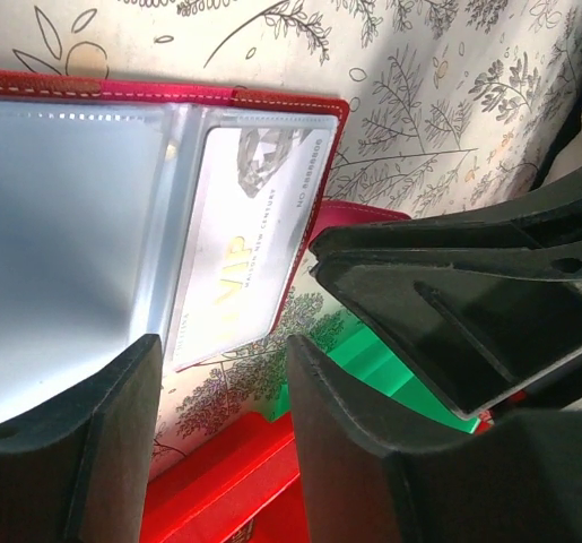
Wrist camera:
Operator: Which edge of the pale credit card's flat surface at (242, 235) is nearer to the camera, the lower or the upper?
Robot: The upper edge.
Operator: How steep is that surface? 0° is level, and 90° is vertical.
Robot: 1°.
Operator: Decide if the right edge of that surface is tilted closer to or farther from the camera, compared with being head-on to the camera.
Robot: Farther from the camera.
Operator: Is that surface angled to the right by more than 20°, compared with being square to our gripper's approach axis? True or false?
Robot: True.
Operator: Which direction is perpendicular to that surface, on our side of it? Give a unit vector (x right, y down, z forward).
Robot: (0.71, 0.50, -0.49)
